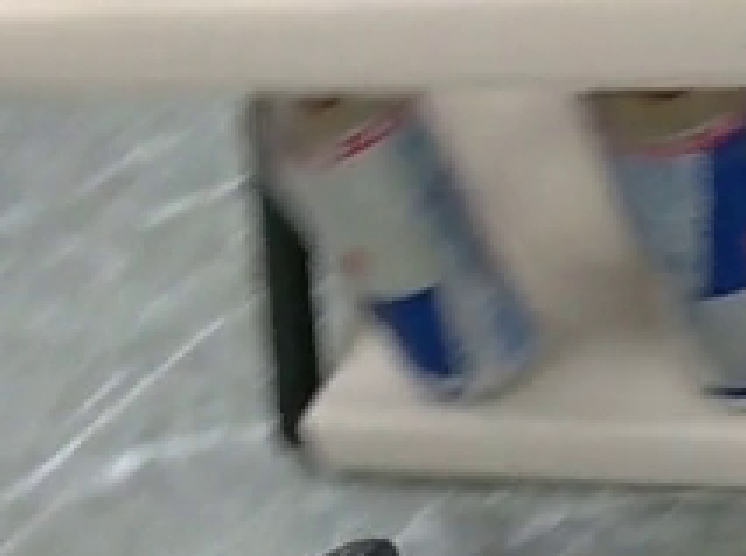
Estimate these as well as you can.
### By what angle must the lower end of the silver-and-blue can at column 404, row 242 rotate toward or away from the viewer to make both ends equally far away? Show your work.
Ends: lower column 499, row 391; upper column 304, row 85
Axis, upper to lower (right, down, forward): [0.41, 0.62, 0.67]
Result: turn it 42° toward the viewer

